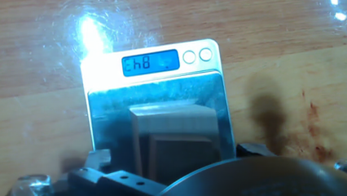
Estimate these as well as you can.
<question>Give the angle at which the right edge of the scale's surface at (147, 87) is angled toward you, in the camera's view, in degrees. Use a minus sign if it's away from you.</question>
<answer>-5</answer>
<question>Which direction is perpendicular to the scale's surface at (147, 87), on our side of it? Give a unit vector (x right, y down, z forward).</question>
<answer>x=0.16, y=-0.03, z=-0.99</answer>
